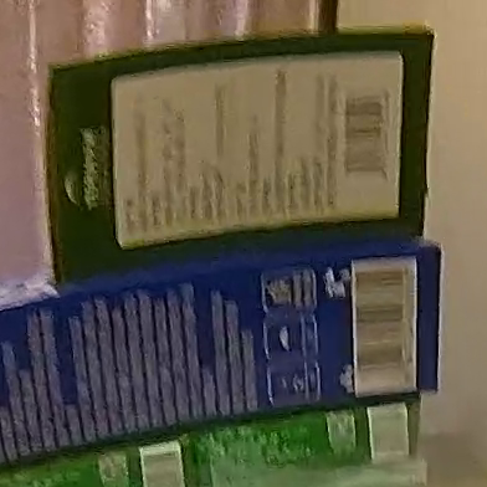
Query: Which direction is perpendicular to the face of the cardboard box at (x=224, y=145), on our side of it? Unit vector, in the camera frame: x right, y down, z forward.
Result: x=0.07, y=0.09, z=-0.99
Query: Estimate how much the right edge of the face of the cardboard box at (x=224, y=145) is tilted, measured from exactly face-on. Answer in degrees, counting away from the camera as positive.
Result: 2
